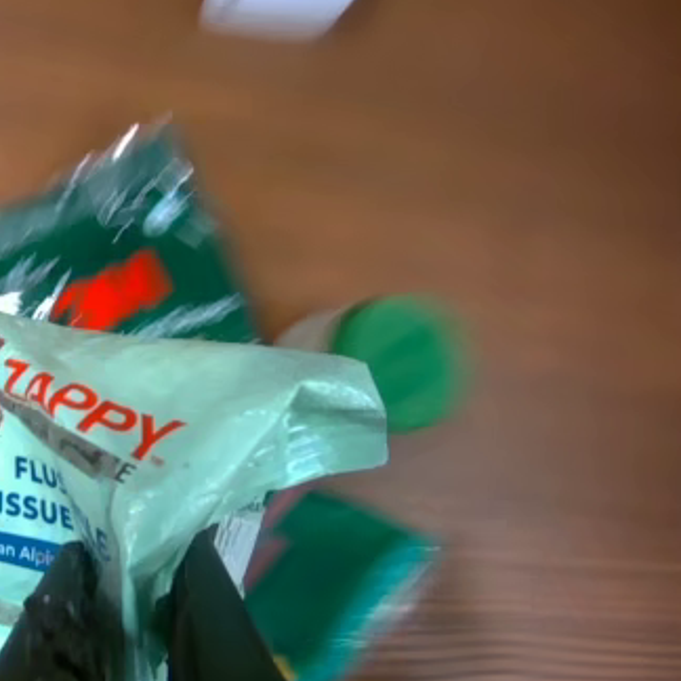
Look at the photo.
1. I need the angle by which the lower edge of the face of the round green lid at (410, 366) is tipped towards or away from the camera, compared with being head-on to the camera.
towards the camera by 10°
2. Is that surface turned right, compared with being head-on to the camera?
yes
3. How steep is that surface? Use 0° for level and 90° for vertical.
3°
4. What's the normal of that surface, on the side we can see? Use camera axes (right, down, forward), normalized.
x=0.48, y=-0.18, z=-0.86
